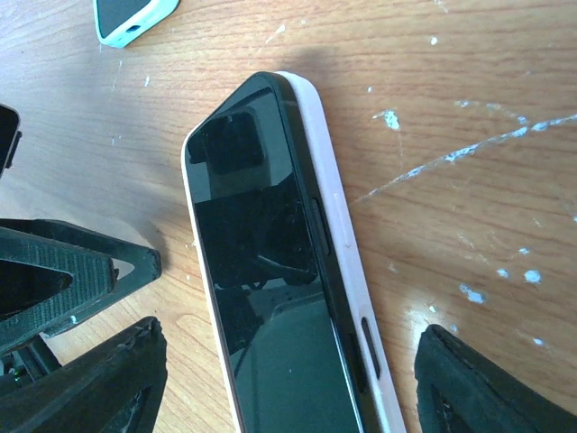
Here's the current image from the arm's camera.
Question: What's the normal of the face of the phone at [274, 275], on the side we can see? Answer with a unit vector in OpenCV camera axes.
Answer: [-0.71, 0.10, -0.70]

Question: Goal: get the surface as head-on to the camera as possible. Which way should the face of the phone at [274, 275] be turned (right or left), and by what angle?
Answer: Turn it 49 deg right.

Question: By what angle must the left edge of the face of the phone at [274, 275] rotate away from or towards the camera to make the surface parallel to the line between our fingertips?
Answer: Turn it 44 deg towards the camera.

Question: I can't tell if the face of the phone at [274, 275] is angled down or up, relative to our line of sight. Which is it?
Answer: Down.

